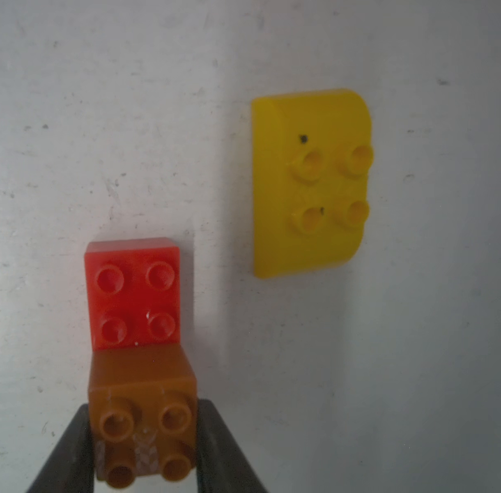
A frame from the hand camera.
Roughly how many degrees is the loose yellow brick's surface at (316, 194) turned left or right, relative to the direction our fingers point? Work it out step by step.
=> Normal (right, down, forward): x=0.49, y=0.23, z=-0.84
Fingers: x=-0.38, y=-0.42, z=0.82
Result: 5° right
